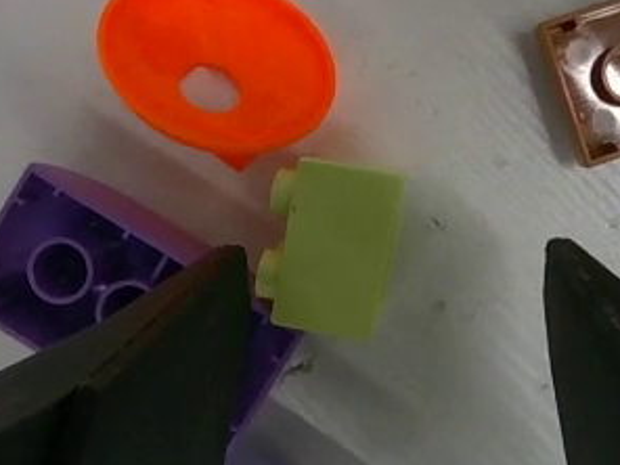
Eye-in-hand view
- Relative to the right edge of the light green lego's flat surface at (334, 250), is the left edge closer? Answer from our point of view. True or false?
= False
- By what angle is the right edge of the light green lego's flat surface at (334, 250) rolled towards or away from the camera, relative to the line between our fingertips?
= Towards by 2°
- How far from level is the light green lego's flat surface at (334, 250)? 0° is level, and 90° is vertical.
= 2°
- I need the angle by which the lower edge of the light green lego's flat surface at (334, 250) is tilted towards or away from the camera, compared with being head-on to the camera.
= Away by 7°
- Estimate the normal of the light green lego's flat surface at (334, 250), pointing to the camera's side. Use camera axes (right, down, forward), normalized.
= [-0.18, 0.10, -0.98]
